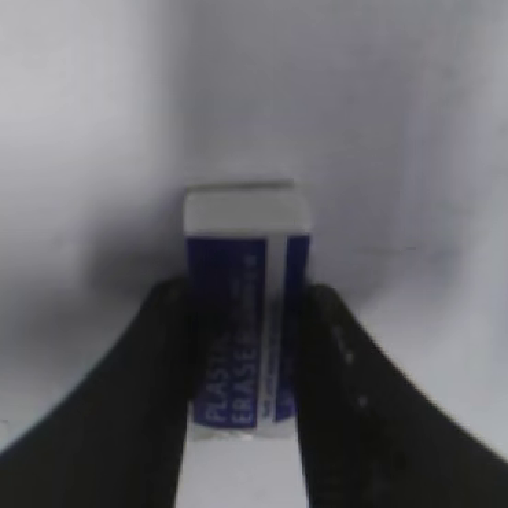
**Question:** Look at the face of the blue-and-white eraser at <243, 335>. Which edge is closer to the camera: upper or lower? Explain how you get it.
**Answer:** Normal (right, down, forward): (0.05, 0.54, -0.84)
Result: The upper edge

